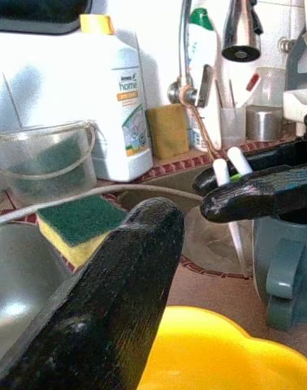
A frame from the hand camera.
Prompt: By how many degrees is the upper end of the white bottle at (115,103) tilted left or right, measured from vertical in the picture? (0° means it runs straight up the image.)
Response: 7° left.

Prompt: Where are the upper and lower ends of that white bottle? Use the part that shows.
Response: (104,15) and (125,181)

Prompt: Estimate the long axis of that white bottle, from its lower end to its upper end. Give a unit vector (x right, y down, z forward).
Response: x=-0.09, y=-0.93, z=-0.37

